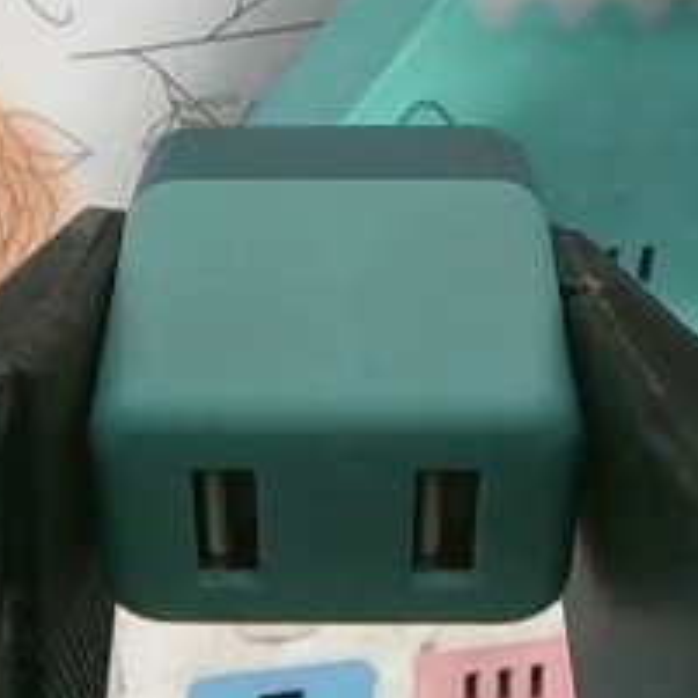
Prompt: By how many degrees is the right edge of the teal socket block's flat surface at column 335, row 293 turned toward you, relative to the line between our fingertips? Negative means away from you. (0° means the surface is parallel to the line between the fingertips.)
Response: 0

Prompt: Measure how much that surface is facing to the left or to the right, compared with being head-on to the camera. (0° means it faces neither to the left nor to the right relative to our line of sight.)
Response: 1 degree to the left

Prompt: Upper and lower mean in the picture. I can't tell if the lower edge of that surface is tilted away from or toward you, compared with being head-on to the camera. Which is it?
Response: Toward me

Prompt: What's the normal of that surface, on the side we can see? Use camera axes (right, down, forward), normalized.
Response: x=-0.01, y=-0.68, z=-0.73

